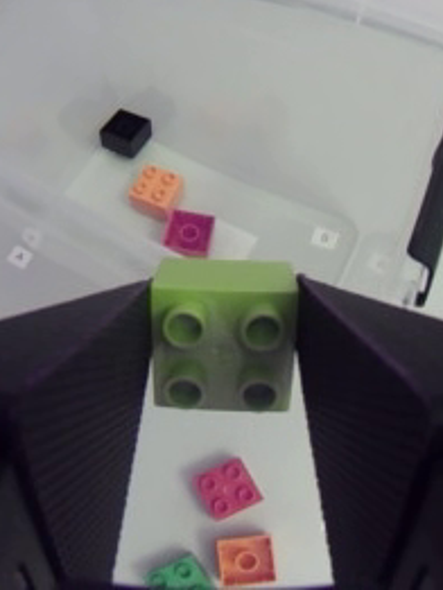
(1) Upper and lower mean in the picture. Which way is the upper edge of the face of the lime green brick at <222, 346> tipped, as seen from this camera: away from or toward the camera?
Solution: Toward.
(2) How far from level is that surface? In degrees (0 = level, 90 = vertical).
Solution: 45°.
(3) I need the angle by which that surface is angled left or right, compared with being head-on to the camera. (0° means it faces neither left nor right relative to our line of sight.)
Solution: 4° left.
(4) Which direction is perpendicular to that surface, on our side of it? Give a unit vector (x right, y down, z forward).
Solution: [-0.06, 0.39, -0.92]
